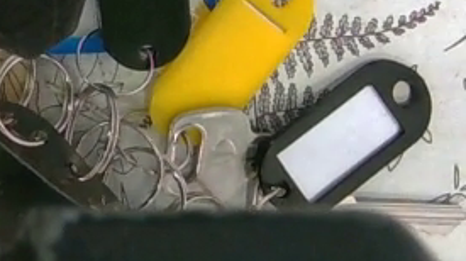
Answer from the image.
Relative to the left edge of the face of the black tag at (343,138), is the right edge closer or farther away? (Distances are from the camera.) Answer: farther away
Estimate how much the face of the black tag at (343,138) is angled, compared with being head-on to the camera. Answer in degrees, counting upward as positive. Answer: -6
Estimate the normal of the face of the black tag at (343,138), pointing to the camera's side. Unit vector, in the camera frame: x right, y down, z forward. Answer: (0.44, 0.08, -0.89)
